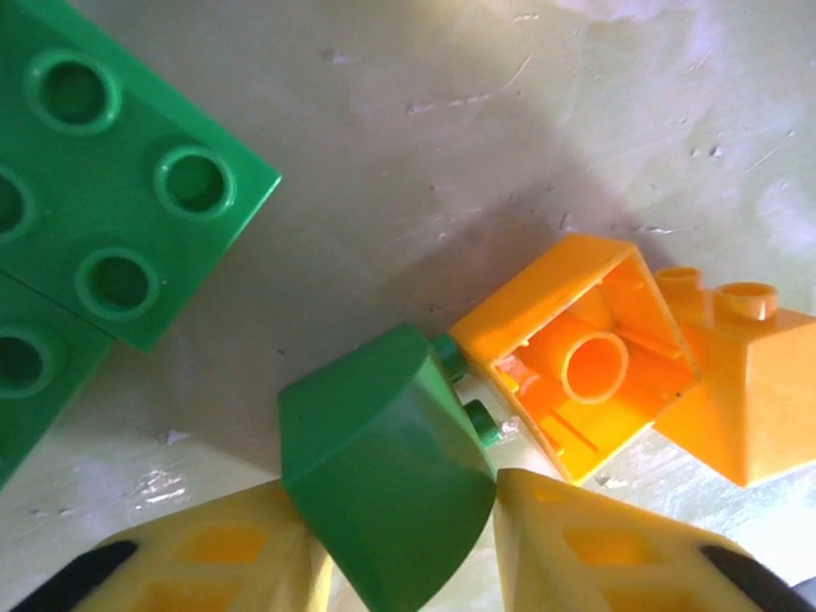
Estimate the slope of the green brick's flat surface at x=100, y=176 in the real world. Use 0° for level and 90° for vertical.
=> 1°
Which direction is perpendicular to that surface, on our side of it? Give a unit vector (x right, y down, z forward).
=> x=0.24, y=0.24, z=-0.94
